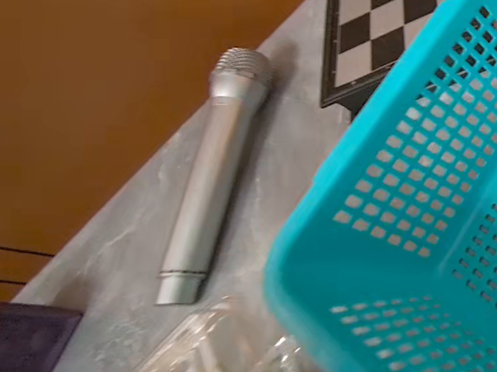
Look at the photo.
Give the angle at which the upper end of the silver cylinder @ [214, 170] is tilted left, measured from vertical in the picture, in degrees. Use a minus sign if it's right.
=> -16
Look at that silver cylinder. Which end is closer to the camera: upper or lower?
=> Lower.
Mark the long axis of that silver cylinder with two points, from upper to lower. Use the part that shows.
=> [248, 48] and [176, 304]
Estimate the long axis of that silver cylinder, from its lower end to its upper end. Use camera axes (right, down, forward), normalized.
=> (0.17, -0.96, 0.22)
